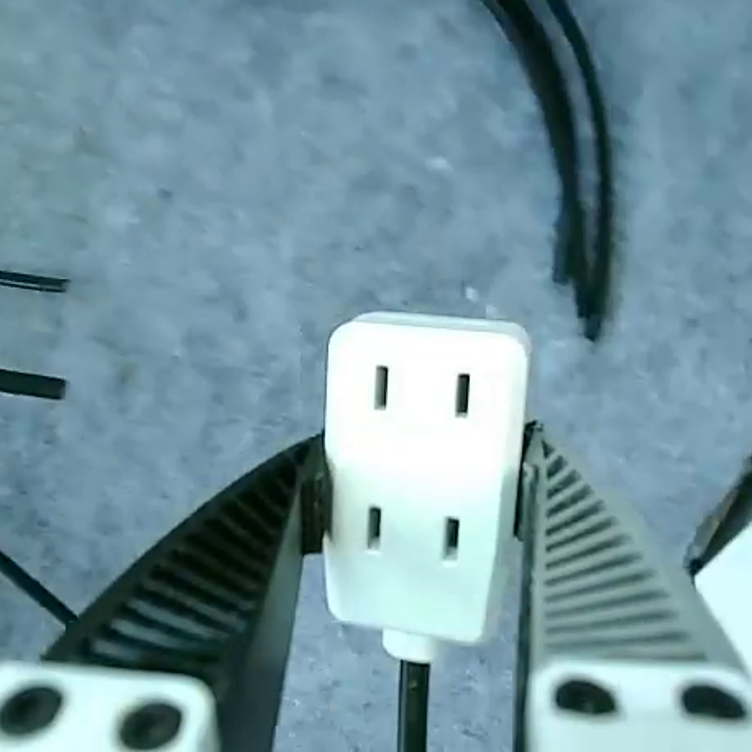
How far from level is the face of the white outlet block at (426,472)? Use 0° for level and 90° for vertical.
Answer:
13°
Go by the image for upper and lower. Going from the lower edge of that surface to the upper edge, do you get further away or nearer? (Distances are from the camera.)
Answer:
Nearer
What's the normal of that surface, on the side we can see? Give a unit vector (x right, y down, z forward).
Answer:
[-0.17, 0.23, -0.96]
